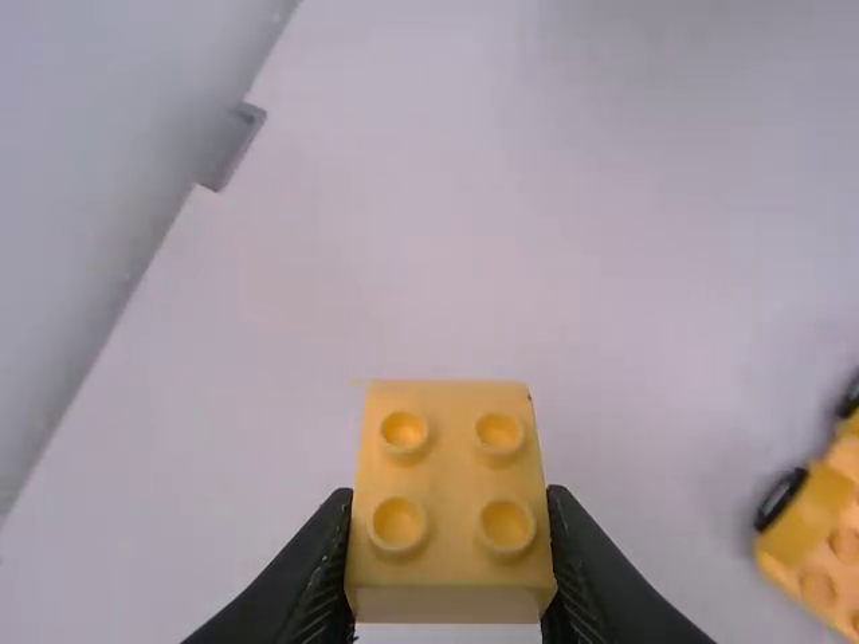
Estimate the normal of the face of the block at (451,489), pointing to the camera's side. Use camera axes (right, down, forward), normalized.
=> x=-0.05, y=-0.60, z=-0.80
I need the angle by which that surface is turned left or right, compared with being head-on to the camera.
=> 1° left
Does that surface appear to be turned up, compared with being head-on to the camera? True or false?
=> True
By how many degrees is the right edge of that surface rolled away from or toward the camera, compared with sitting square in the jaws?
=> 1° toward
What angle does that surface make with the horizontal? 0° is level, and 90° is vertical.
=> 30°
